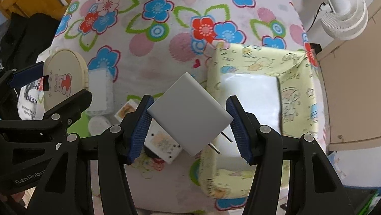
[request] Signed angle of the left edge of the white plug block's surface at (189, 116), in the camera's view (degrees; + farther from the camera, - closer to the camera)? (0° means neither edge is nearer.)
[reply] 4
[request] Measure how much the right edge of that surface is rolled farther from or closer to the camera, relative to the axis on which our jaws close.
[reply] 4 deg closer to the camera
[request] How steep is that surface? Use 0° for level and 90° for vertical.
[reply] 11 deg
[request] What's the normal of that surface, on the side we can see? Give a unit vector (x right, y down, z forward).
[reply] (-0.07, 0.06, -1.00)
